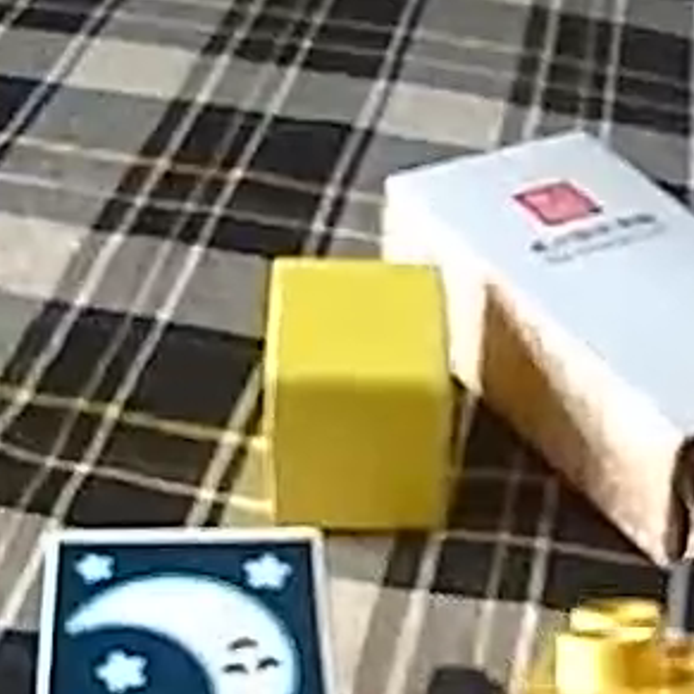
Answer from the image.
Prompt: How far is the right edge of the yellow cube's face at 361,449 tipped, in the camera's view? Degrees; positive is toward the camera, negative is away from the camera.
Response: 0

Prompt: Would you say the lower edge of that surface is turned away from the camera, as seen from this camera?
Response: Yes

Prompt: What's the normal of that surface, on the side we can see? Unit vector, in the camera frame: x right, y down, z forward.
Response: (-0.01, 0.57, -0.82)

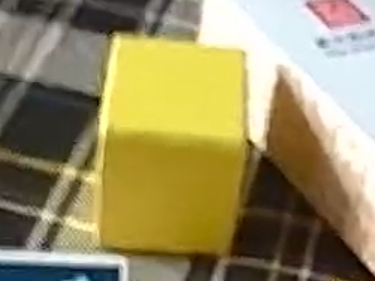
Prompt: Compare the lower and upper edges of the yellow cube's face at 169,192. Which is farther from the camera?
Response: Lower

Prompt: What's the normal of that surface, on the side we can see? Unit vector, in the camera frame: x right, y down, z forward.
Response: (-0.03, 0.60, -0.80)

